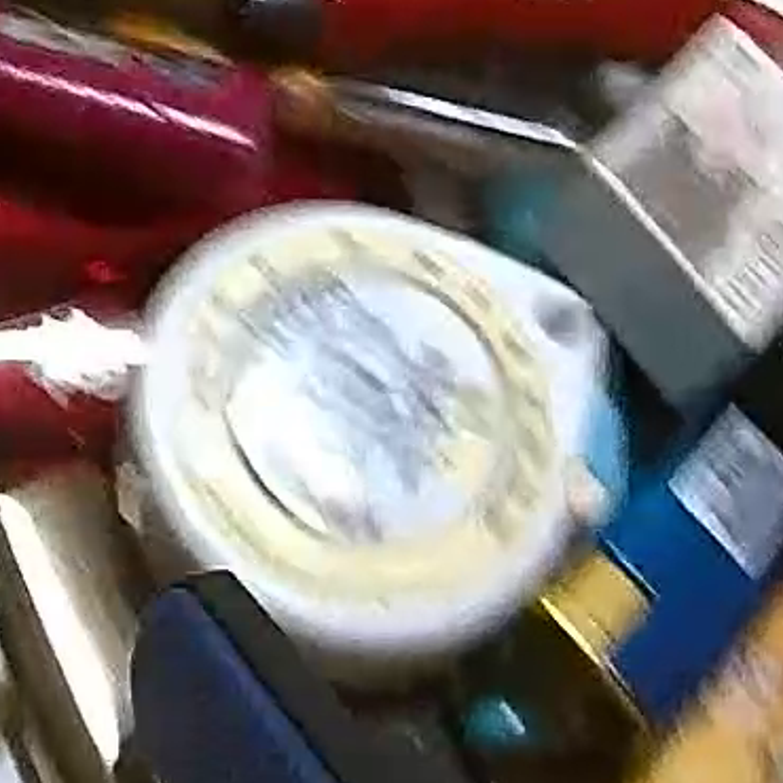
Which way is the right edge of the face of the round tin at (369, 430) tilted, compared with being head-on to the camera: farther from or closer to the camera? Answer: Farther
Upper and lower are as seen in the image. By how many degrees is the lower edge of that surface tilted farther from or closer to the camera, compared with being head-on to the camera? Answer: Closer by 27°
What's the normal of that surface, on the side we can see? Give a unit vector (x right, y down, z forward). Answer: x=0.29, y=-0.46, z=-0.84
